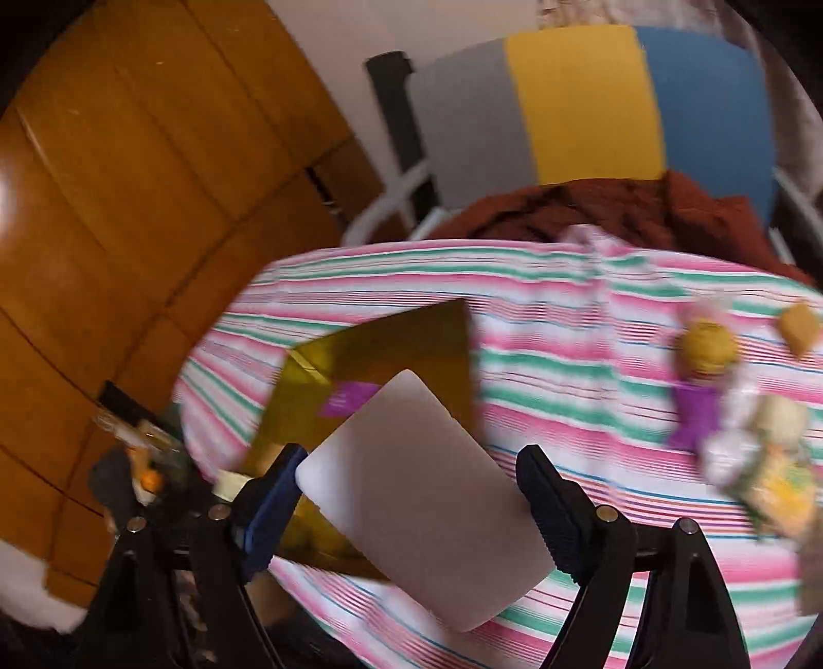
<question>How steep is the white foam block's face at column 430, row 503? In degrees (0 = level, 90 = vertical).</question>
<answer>31 deg</answer>
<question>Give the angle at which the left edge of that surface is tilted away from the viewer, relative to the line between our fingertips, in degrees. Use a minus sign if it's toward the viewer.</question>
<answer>0</answer>
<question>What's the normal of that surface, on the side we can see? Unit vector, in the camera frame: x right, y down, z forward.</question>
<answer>[0.00, -0.43, -0.90]</answer>
